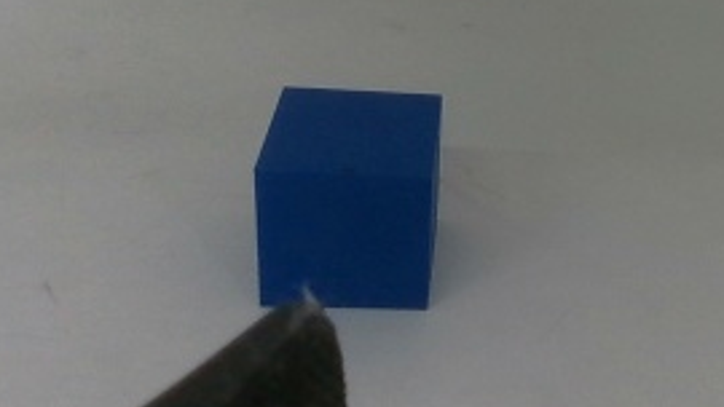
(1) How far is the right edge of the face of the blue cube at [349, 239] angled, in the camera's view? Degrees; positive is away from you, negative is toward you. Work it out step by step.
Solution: Normal (right, down, forward): (-0.11, 0.56, -0.82)
Result: -8
